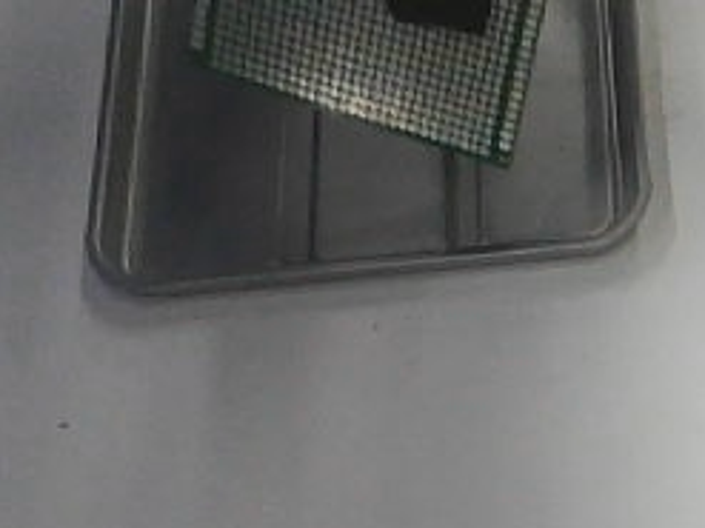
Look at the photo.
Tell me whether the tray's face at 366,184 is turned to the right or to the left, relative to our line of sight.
Left.

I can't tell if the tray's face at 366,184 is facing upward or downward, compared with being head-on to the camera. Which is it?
Up.

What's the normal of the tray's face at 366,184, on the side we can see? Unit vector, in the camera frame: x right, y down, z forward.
[-0.30, -0.59, -0.75]

